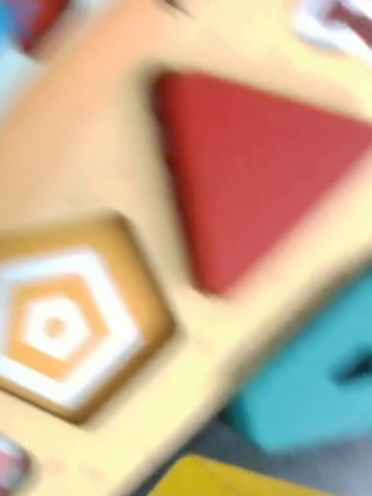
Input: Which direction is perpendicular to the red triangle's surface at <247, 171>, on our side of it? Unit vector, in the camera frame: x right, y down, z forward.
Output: x=0.30, y=0.04, z=-0.95
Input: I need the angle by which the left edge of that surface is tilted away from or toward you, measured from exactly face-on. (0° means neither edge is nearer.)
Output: 20° toward
